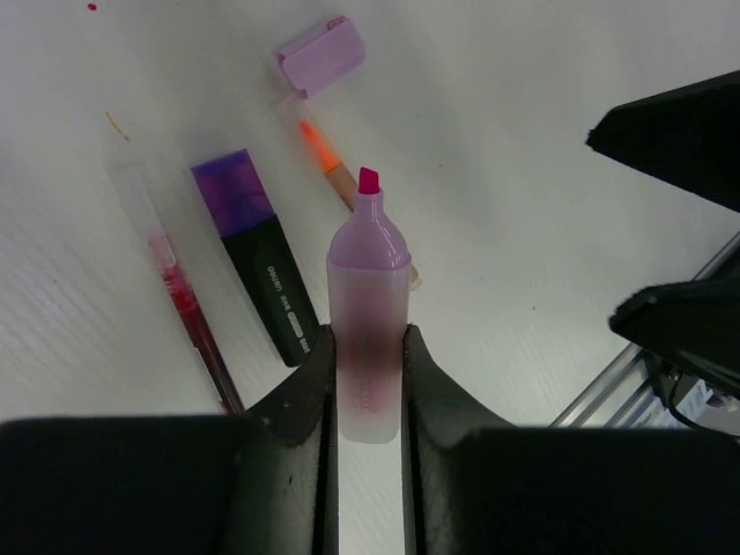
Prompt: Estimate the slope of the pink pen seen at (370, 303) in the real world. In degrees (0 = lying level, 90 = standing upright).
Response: 19°.

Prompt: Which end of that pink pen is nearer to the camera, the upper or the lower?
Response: Upper.

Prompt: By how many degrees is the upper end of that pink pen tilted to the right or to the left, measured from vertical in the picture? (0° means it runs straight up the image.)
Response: Right by 1°.

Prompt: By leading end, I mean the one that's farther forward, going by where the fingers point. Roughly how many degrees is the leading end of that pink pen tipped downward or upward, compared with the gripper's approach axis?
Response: Up by 70°.

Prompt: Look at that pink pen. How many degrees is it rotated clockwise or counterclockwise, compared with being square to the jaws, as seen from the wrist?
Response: CW by 2°.

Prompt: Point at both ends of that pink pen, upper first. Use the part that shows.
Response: (372, 168) and (368, 443)

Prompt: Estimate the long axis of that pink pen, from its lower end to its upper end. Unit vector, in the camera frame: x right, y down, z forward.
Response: x=0.01, y=-0.87, z=-0.50

